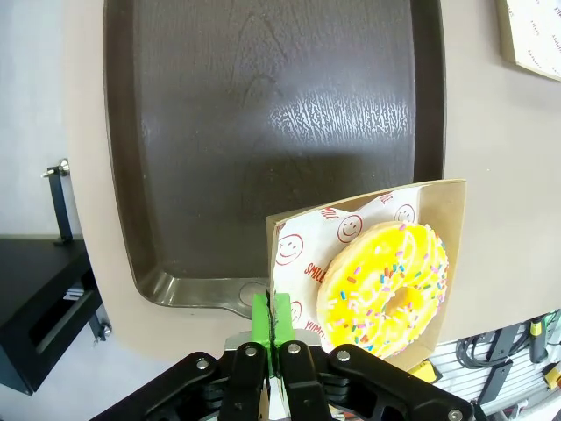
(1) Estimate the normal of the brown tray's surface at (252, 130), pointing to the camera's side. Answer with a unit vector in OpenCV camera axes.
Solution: x=0.01, y=0.31, z=-0.95
